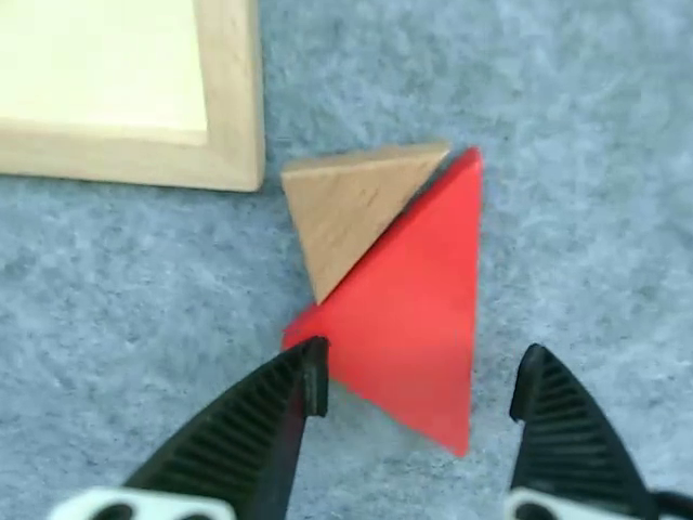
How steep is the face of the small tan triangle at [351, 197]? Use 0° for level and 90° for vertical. 2 degrees.
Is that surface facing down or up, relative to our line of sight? Down.
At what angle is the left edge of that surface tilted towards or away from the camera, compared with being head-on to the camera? 5 degrees away.
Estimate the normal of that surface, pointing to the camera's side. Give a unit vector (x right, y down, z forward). [-0.09, 0.54, -0.84]
